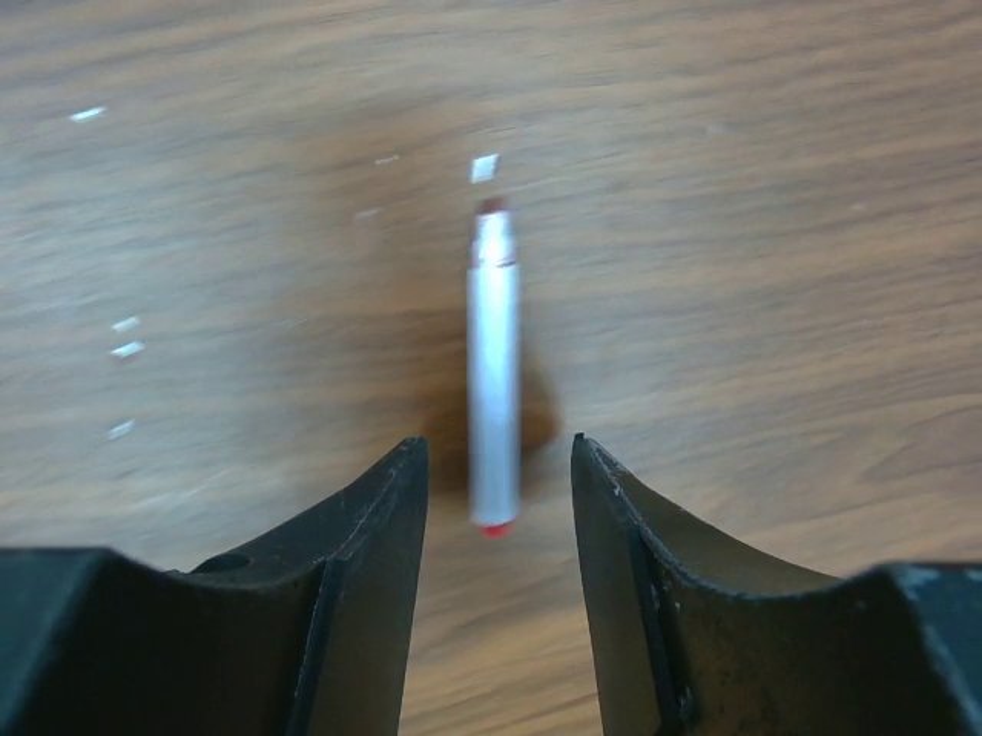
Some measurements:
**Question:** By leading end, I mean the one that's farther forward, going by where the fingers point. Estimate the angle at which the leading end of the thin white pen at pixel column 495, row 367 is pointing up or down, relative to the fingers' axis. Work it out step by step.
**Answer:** Ends: upper column 495, row 198; lower column 495, row 535
Axis, lower to upper (right, down, forward): (0.00, -0.98, -0.22)
Fingers: (0.01, -0.76, 0.65)
Result: up by 53 deg

